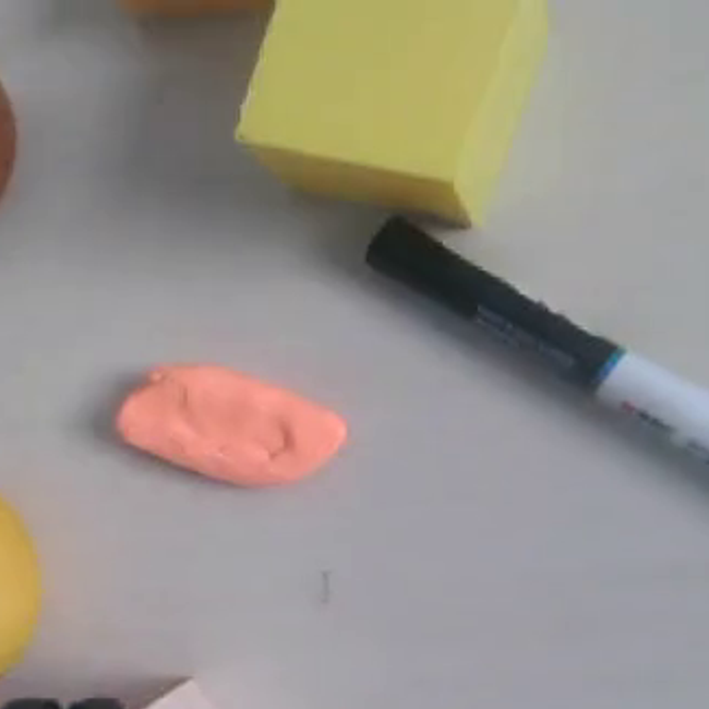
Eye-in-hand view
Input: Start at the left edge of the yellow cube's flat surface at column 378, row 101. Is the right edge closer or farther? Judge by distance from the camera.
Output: Closer.
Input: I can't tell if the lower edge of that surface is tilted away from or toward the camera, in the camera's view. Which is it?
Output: Toward.
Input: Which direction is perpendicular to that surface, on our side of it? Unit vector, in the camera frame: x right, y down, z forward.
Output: [-0.19, -0.15, -0.97]
